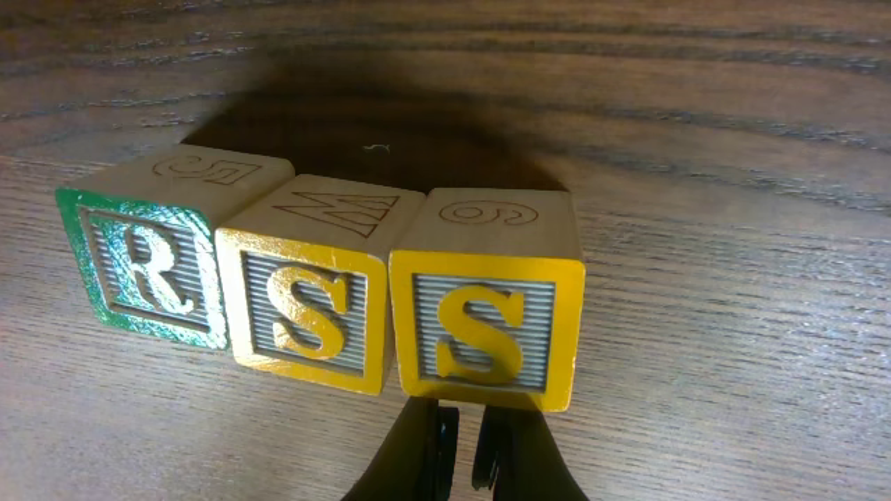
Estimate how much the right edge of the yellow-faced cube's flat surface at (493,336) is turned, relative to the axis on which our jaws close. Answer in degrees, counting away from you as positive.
-9
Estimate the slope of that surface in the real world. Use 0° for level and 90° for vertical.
3 degrees
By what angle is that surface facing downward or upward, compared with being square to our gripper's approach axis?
0 degrees
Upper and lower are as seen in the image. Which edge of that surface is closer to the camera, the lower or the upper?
upper
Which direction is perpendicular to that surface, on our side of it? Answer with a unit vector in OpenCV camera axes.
[-0.16, 0.41, -0.90]
